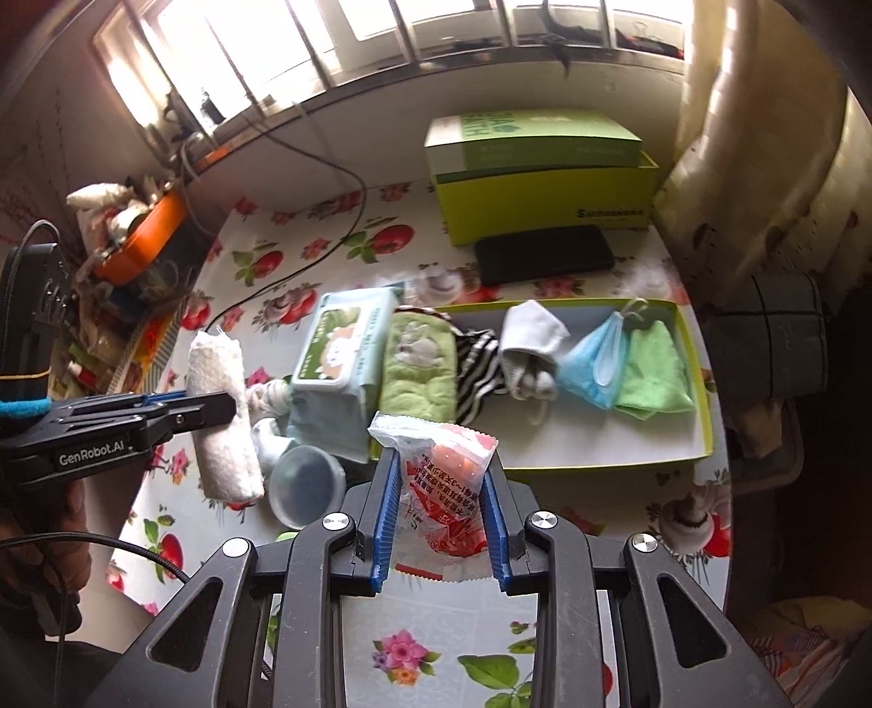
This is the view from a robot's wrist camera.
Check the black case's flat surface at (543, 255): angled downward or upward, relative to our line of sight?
Upward
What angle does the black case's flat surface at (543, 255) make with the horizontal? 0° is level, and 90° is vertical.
1°
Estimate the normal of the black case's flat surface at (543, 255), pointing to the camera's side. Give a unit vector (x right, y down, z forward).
x=-0.26, y=-0.50, z=-0.83
